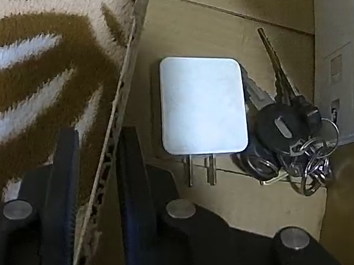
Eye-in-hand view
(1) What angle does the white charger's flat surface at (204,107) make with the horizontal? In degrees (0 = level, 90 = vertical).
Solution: 5 degrees
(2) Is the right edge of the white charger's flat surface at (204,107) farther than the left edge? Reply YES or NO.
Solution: YES
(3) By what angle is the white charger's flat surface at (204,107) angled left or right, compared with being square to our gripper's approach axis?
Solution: 1 degree right
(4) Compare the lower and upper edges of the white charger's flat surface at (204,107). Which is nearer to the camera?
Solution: lower
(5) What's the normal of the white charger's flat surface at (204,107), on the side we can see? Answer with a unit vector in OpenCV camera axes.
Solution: x=0.24, y=-0.17, z=-0.96
